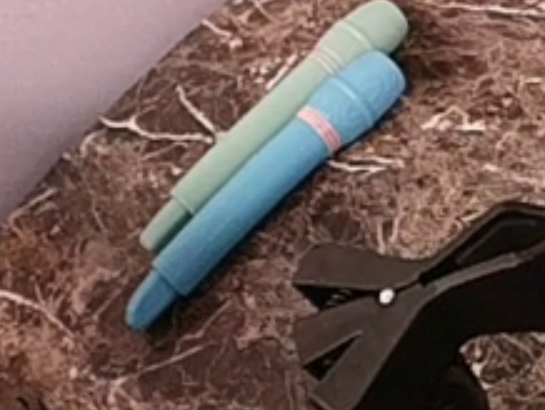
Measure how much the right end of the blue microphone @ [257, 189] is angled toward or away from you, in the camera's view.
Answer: 8 degrees away
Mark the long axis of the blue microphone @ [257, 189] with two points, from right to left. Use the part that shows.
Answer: [396, 65] and [129, 324]
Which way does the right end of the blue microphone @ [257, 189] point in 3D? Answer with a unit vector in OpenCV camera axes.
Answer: [0.72, -0.69, 0.13]
